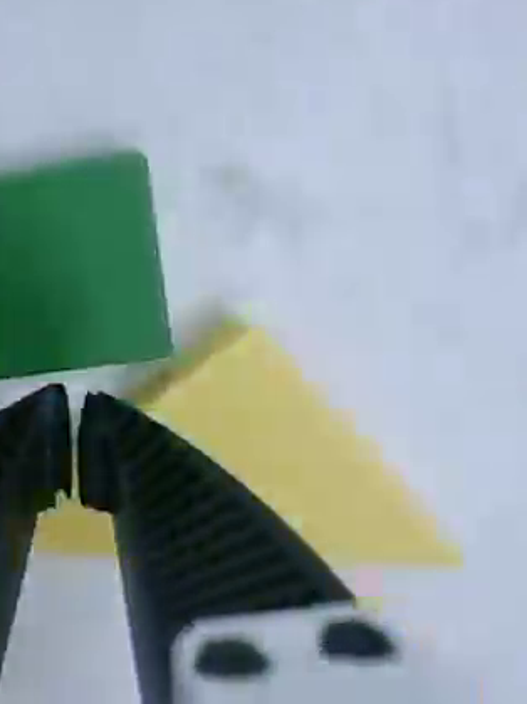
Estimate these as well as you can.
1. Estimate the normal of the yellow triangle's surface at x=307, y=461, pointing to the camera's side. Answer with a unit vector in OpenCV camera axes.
x=0.23, y=0.40, z=-0.89
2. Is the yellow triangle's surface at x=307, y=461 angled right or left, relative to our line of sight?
right
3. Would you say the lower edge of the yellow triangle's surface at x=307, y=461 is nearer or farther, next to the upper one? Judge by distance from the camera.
farther
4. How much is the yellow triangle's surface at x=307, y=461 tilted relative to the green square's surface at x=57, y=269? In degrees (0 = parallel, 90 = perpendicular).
5 deg
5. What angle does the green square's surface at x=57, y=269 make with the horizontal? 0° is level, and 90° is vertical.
3 deg
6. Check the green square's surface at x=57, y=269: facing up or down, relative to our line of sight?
down
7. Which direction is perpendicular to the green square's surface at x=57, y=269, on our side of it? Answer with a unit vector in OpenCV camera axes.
x=0.15, y=0.39, z=-0.91
